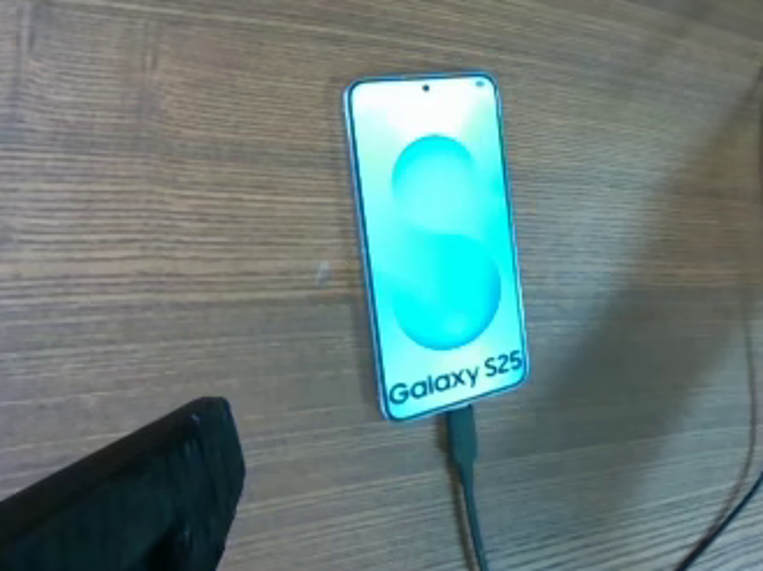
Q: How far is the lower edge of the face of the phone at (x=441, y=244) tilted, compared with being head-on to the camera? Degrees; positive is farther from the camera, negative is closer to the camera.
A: 4
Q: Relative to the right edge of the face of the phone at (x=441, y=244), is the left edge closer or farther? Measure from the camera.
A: Closer
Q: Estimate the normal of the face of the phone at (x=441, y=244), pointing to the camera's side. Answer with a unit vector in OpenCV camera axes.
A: [0.32, 0.11, -0.94]
